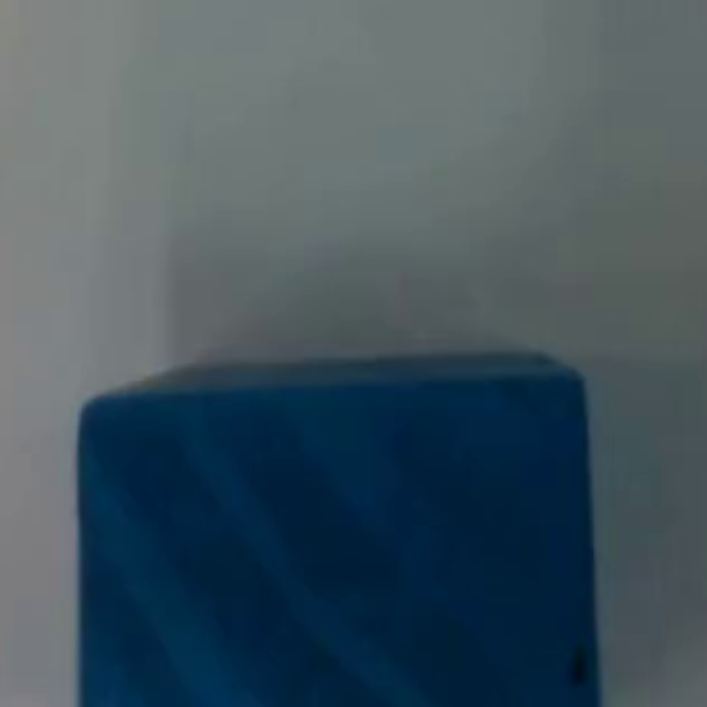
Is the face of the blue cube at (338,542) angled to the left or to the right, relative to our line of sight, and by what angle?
4° to the left

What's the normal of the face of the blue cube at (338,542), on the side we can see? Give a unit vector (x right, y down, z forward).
[-0.07, 0.02, -1.00]

